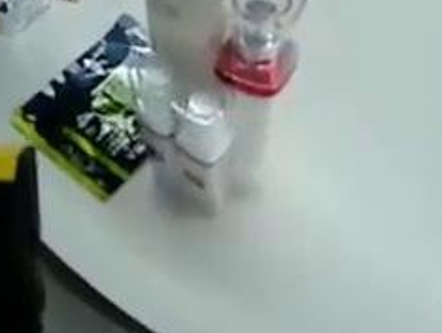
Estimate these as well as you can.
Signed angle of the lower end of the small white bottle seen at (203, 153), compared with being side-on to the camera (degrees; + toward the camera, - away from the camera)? -59
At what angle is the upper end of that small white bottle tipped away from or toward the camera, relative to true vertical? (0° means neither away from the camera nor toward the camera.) 4 degrees away
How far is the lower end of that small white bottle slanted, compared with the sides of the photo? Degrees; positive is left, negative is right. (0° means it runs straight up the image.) -4
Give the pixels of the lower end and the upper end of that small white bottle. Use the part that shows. (208, 213) and (199, 93)
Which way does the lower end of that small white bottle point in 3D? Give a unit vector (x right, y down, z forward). (0.00, 0.52, 0.85)
